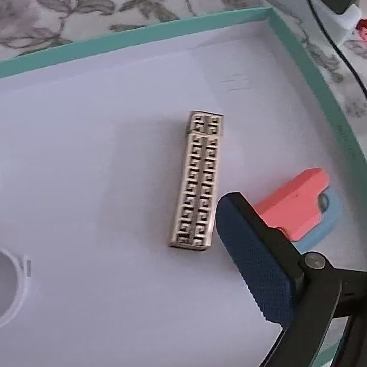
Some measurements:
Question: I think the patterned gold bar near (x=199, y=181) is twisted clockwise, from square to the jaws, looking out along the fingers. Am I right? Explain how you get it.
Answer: Ends: upper (x=203, y=110); lower (x=191, y=250)
Axis, lower to upper (right, down, forward): [0.09, -0.95, 0.29]
Fingers: [-0.29, -0.49, 0.82]
Result: yes

